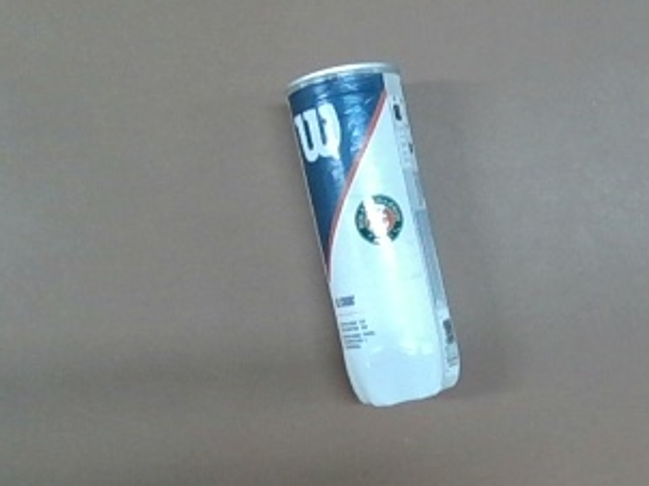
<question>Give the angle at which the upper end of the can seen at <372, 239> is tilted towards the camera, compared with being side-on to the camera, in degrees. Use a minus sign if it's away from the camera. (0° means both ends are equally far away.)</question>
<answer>-2</answer>
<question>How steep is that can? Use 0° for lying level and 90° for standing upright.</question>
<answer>0 degrees</answer>
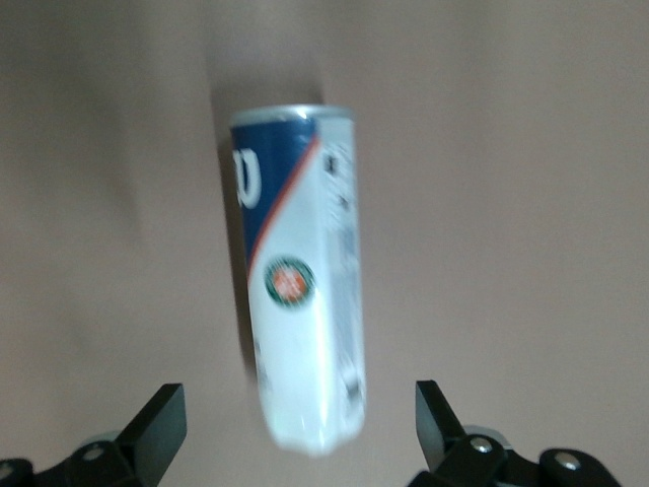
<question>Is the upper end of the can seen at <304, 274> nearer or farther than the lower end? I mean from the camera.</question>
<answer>Nearer</answer>
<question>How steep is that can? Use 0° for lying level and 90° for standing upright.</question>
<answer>1 degree</answer>
